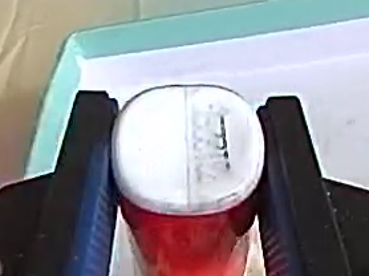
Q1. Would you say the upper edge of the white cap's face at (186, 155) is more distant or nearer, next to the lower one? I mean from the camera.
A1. More distant

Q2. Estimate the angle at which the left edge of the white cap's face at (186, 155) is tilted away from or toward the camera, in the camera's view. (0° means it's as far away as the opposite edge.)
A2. 2° away from the camera

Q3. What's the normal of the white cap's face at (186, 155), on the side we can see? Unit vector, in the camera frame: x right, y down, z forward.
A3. x=-0.03, y=-0.54, z=-0.84

